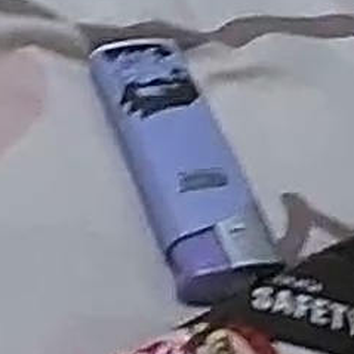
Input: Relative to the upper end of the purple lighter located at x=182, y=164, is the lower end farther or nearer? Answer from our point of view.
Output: Nearer.
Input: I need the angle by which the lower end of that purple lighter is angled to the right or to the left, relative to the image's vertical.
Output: To the right by 22°.
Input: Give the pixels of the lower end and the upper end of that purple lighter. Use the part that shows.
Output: x=233, y=295 and x=128, y=34
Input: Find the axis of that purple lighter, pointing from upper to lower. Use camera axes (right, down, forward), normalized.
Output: (0.26, 0.69, -0.68)
